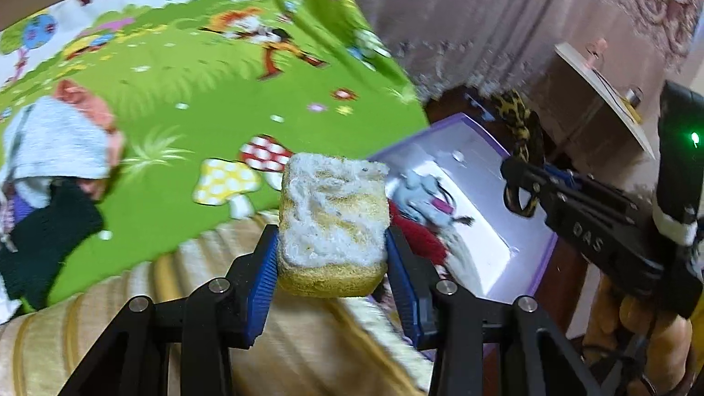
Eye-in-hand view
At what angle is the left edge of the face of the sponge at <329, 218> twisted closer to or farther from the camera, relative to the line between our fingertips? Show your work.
Normal (right, down, forward): x=0.18, y=-0.47, z=-0.86
Line between the fingertips: x=1.00, y=0.00, z=0.09
Result: closer by 6 degrees
